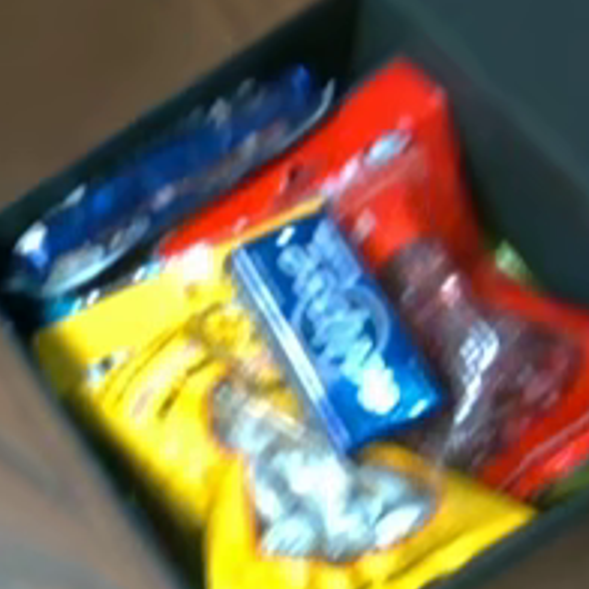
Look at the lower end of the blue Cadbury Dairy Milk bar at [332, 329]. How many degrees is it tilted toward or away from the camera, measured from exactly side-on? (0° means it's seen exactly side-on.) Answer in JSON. {"direction": "toward", "degrees": 13}
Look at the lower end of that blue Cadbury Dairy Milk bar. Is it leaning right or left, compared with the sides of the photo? right
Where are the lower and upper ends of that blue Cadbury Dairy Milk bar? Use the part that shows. [399, 431] and [265, 228]
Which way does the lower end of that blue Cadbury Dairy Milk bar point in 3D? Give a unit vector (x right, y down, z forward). (0.53, 0.80, -0.27)
